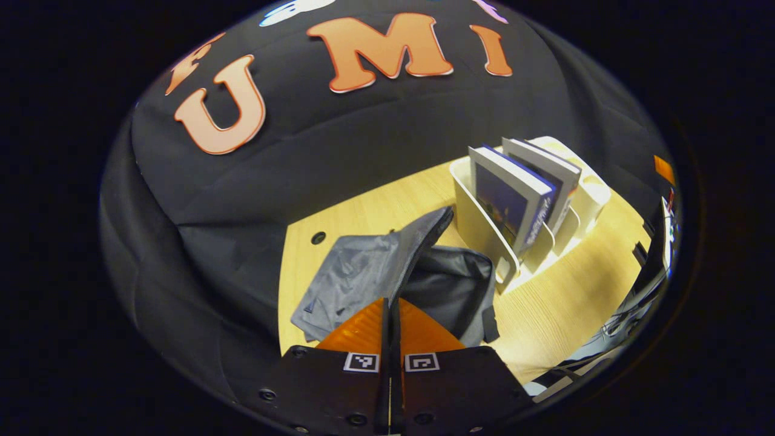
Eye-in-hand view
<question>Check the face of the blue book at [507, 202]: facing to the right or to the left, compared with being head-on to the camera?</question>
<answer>left</answer>
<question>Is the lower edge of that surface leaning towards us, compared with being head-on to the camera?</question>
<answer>no</answer>
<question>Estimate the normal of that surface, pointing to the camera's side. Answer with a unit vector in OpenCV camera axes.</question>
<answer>x=-0.93, y=0.36, z=0.00</answer>
